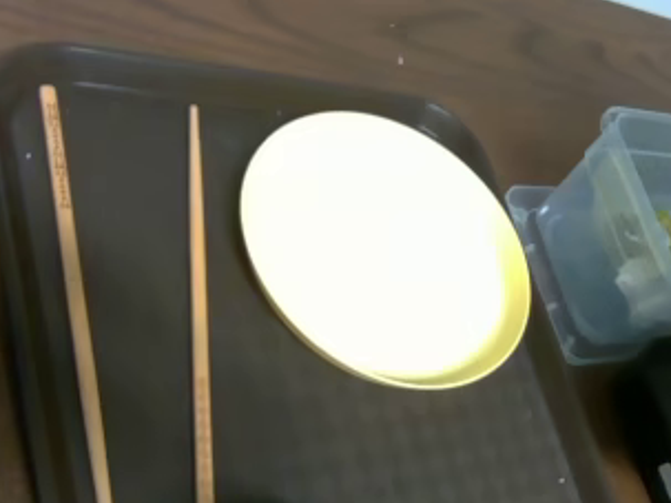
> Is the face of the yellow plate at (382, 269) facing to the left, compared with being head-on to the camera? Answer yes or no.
no
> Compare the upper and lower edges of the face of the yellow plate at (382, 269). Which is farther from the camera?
upper
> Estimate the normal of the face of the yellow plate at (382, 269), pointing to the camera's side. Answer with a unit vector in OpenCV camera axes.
(0.36, -0.52, -0.78)
